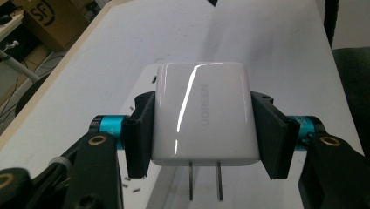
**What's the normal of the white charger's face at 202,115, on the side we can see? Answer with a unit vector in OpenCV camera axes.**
[-0.06, -0.38, -0.92]

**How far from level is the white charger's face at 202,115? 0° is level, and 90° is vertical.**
21°.

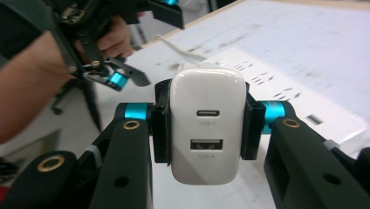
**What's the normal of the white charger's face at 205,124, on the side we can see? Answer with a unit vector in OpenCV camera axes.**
[-0.04, 0.21, -0.98]

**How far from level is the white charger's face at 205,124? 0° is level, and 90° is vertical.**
62°.

